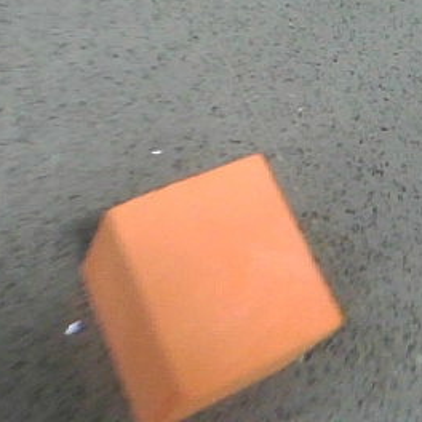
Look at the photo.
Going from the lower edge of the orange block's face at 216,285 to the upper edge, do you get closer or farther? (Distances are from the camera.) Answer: farther
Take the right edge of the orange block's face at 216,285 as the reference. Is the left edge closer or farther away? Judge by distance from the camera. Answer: closer
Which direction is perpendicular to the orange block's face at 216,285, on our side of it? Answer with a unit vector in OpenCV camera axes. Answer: (0.25, -0.41, -0.88)
